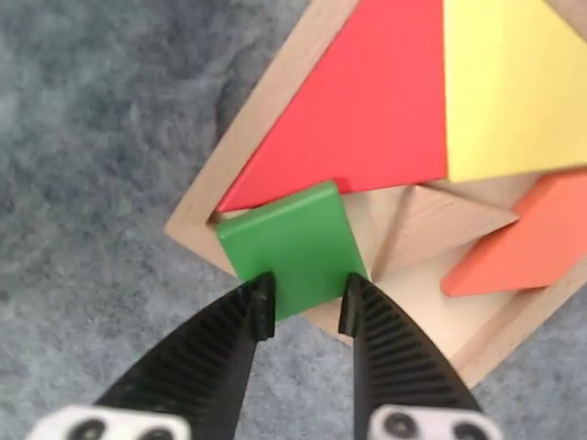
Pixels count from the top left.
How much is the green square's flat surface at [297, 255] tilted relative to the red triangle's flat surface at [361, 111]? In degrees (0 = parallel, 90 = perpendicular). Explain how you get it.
Normal (right, down, forward): [0.01, 0.37, -0.93]
Other normal: [0.00, 0.33, -0.95]
Result: 3 degrees
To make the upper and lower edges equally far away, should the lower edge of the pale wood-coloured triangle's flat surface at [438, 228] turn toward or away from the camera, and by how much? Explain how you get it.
Normal (right, down, forward): [-0.09, 0.36, -0.93]
Result: Turn it 23 degrees toward the camera
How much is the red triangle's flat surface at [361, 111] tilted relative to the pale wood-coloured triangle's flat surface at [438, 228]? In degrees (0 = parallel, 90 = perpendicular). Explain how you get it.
Normal (right, down, forward): [0.00, 0.33, -0.95]
Other normal: [-0.09, 0.36, -0.93]
Result: 5 degrees
